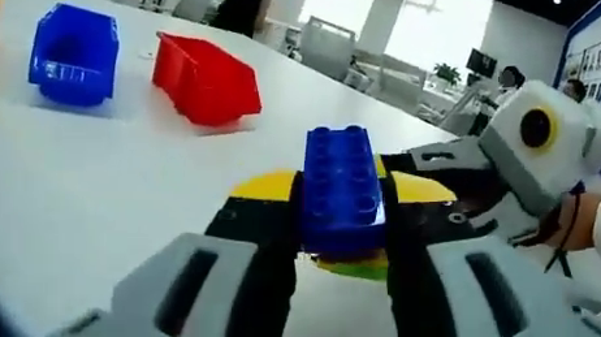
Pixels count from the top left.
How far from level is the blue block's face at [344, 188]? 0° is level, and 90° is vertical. 28 deg
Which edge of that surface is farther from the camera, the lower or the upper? the upper edge
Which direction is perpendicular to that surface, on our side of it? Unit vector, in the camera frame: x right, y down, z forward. [-0.13, -0.75, -0.65]
